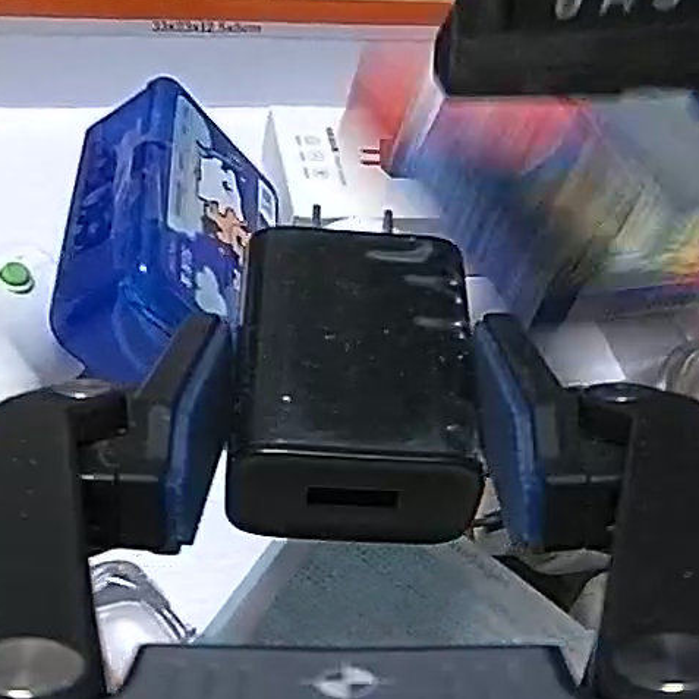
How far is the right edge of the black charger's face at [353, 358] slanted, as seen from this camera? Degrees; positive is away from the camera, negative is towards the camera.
3
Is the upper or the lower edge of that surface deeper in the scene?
Upper.
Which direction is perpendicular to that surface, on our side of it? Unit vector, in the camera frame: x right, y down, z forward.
x=0.04, y=-0.75, z=-0.66
